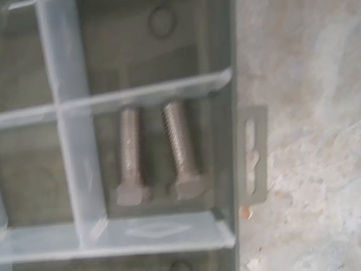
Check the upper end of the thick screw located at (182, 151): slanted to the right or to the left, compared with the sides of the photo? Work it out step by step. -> Ends: upper (170, 102); lower (192, 197)
Result: To the left
